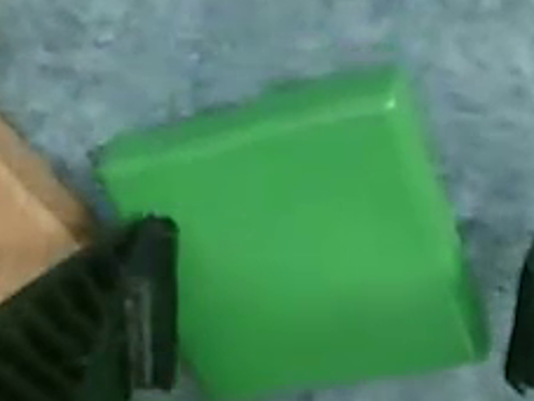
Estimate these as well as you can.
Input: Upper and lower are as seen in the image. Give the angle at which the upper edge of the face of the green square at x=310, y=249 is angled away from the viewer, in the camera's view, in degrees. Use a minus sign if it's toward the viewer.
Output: -35
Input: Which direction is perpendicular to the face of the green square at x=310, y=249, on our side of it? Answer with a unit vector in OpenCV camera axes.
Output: [-0.02, 0.54, -0.84]
